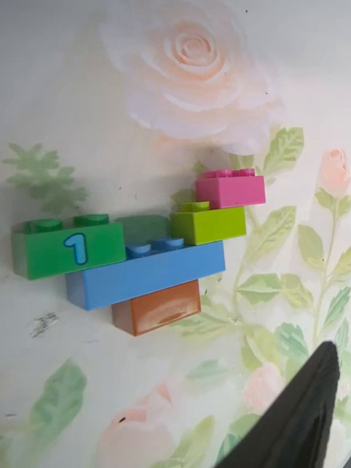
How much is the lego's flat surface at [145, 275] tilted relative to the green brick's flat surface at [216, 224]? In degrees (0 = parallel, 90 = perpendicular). 1 degree
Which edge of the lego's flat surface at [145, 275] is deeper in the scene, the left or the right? right
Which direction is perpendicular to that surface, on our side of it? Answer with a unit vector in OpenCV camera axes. x=0.36, y=0.06, z=-0.93
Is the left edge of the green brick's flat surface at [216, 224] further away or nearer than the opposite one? nearer
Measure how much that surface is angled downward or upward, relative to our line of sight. down by 2 degrees
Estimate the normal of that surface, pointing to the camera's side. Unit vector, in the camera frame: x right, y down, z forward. x=0.37, y=0.05, z=-0.93
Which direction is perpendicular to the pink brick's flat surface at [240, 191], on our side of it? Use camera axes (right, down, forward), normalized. x=0.36, y=0.02, z=-0.93
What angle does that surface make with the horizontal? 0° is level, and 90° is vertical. 1 degree
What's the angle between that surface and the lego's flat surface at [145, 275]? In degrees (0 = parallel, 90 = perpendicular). 2 degrees
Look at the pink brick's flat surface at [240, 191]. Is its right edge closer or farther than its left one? farther
